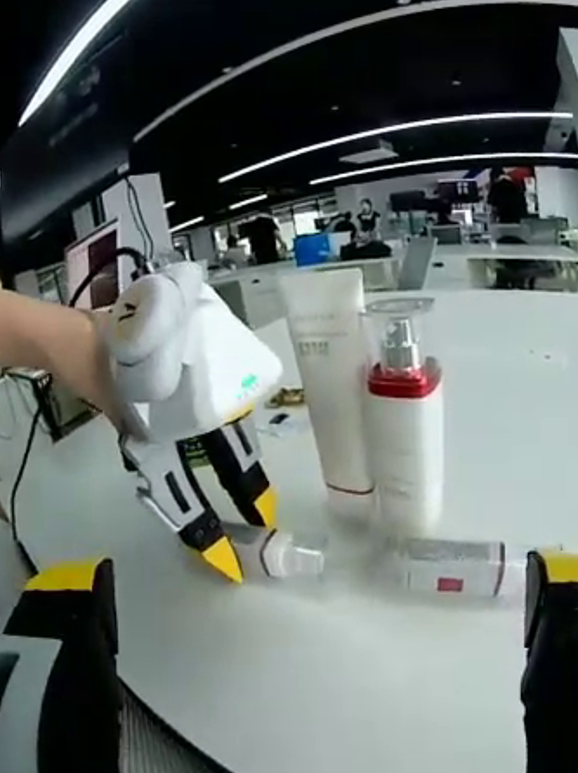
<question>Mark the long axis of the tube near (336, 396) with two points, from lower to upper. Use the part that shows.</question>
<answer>(353, 523) and (318, 268)</answer>
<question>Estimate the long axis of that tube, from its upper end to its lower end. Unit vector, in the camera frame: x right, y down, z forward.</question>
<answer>[0.17, 0.93, 0.31]</answer>
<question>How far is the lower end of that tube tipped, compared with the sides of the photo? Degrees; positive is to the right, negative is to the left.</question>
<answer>8</answer>
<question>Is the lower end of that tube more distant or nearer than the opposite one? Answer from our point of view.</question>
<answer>more distant</answer>
